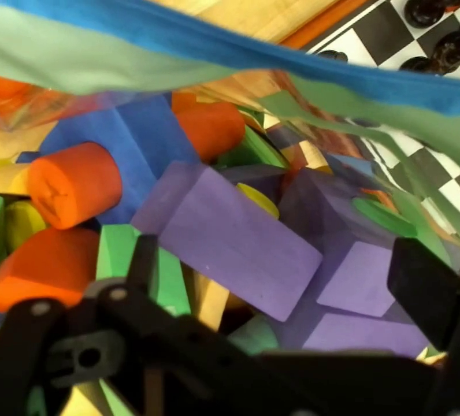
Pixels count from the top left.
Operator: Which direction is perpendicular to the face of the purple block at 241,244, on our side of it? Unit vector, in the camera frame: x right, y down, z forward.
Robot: (0.35, 0.16, -0.92)
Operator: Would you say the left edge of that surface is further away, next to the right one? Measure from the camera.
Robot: No.
